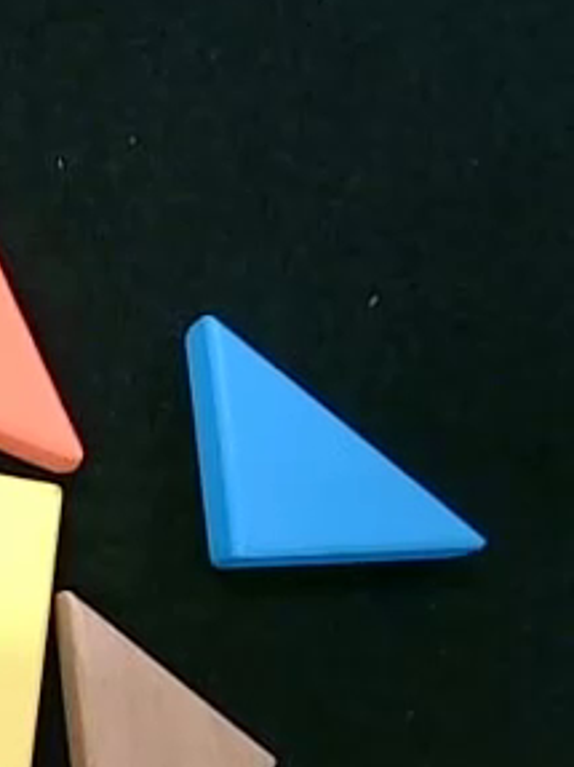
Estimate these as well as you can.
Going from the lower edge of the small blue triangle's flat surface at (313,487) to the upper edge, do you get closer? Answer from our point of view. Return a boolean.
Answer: false
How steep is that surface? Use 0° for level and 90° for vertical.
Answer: 2 degrees
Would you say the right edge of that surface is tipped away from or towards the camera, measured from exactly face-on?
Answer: away
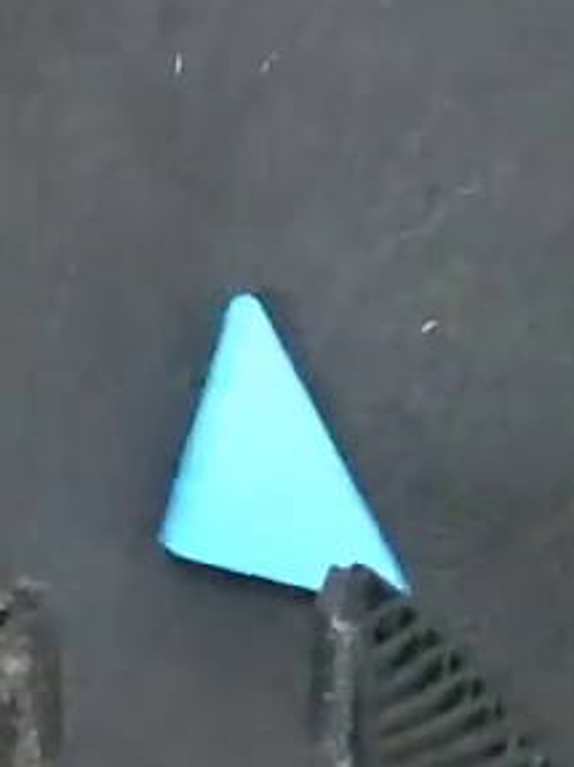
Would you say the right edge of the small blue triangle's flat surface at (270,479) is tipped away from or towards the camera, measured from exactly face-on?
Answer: away
